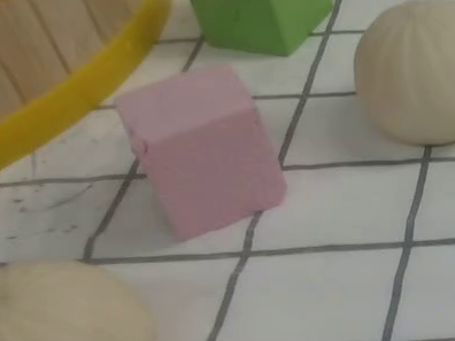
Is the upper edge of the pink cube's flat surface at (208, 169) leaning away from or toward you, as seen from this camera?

Toward

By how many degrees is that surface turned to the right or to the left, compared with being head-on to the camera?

16 degrees right

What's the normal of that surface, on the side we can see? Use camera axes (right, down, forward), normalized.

(0.25, 0.50, -0.83)

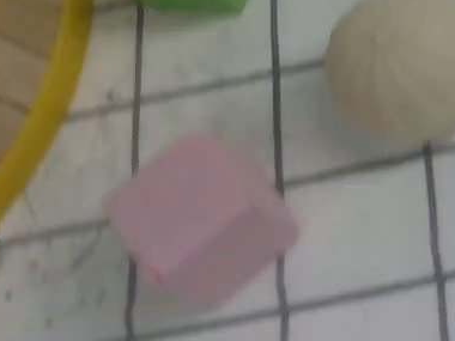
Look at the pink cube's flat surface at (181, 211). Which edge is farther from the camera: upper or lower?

Upper

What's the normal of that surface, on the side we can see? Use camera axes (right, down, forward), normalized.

(-0.49, -0.27, -0.83)

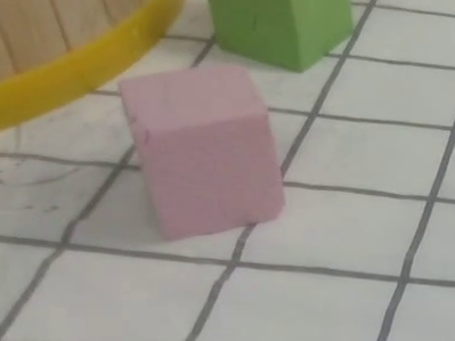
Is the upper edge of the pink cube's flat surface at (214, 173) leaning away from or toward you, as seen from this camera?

Toward

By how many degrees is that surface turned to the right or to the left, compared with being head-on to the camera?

13 degrees right

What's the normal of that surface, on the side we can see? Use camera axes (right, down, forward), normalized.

(0.19, 0.51, -0.84)

